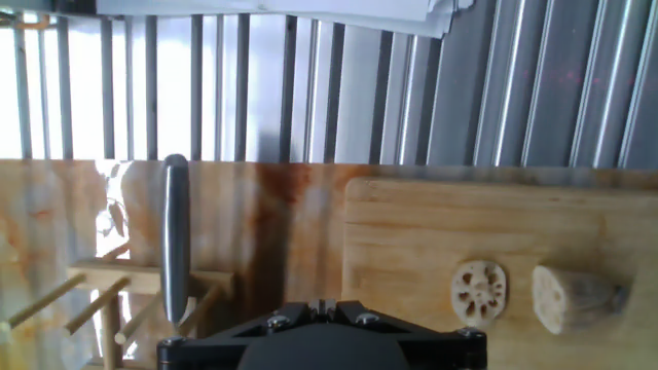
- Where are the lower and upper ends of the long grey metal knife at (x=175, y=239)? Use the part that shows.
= (x=173, y=327) and (x=176, y=154)
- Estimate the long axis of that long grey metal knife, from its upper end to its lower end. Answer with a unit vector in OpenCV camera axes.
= x=-0.07, y=0.98, z=0.20
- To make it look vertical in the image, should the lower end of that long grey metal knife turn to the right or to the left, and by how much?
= Turn it 1° right
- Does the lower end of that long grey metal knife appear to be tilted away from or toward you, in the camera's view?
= Away
